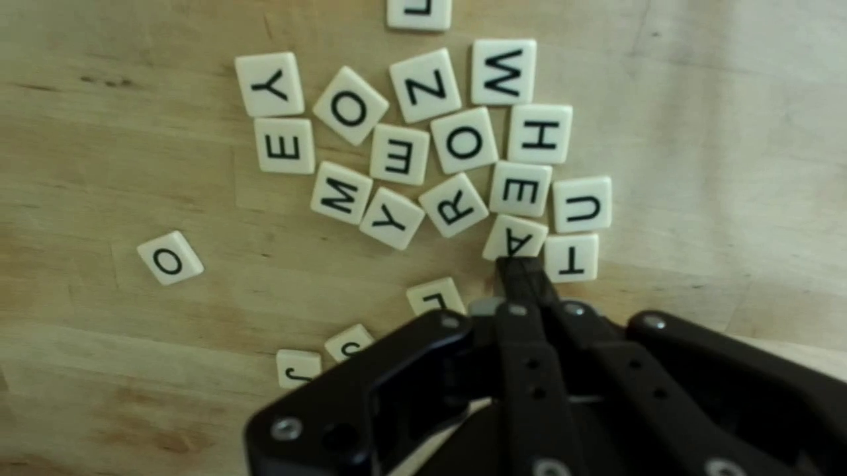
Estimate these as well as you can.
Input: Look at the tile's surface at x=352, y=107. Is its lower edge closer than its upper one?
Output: no
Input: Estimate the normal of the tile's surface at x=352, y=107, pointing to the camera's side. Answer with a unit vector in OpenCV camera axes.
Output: [-0.07, 0.44, -0.89]
